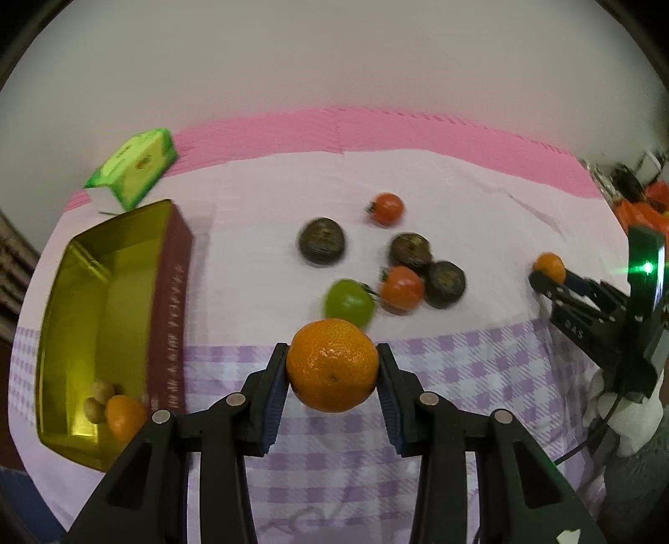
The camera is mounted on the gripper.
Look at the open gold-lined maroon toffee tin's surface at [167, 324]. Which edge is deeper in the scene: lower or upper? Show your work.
Normal (right, down, forward): [0.98, -0.16, 0.12]
Result: The upper edge
